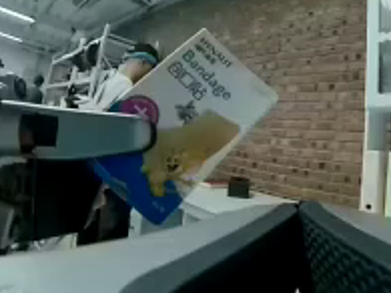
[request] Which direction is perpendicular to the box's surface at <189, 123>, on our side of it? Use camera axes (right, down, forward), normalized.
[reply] x=0.03, y=-0.10, z=-0.99
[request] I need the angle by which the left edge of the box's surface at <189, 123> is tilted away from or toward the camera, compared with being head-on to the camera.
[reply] Toward by 1°
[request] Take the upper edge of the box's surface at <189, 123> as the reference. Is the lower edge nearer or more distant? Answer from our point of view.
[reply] Nearer
